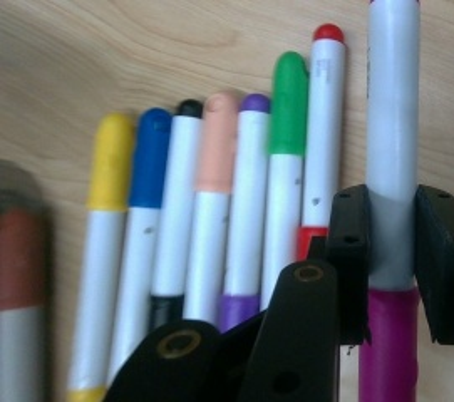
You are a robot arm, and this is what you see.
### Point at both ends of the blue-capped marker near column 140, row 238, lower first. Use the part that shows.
column 124, row 382 and column 155, row 108

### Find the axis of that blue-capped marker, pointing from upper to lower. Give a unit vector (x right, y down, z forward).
[-0.10, 0.99, 0.00]

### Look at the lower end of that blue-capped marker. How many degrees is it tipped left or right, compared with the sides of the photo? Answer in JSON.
{"direction": "left", "degrees": 7}

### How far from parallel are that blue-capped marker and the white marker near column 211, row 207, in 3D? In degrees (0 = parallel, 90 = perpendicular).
1°.

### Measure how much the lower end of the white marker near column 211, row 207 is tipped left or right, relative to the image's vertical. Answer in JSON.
{"direction": "left", "degrees": 6}

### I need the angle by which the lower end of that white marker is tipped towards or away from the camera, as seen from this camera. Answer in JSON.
{"direction": "none", "degrees": 0}

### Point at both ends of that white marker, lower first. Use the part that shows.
column 198, row 326 and column 224, row 91

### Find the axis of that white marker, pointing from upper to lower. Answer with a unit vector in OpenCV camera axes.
[-0.10, 0.99, -0.01]

